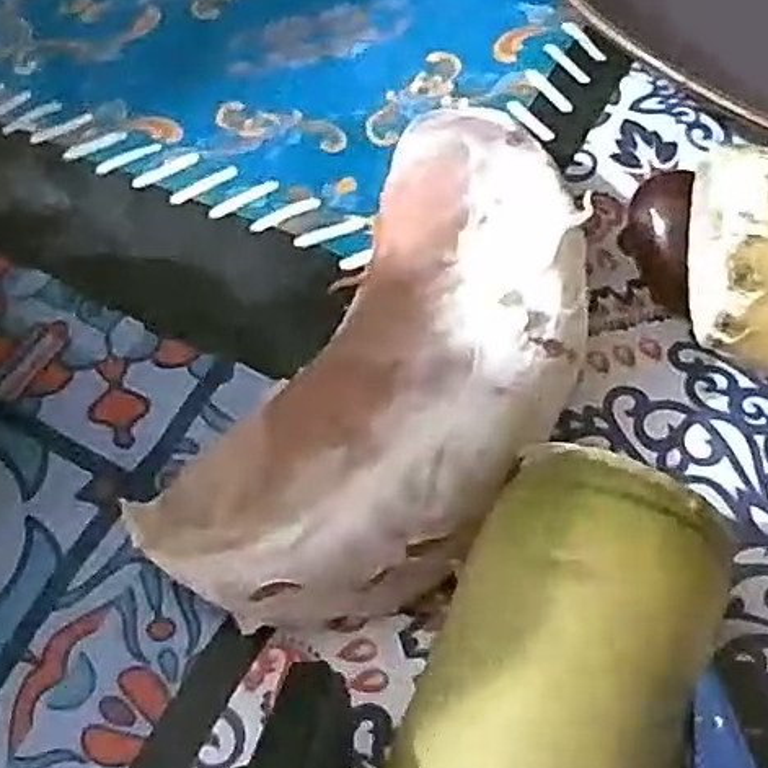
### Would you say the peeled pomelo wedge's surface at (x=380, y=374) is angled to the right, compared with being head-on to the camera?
No

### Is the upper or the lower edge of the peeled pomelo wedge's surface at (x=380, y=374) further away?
The upper edge

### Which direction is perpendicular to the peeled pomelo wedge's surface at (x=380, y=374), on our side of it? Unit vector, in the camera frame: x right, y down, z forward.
(-0.32, -0.57, -0.75)

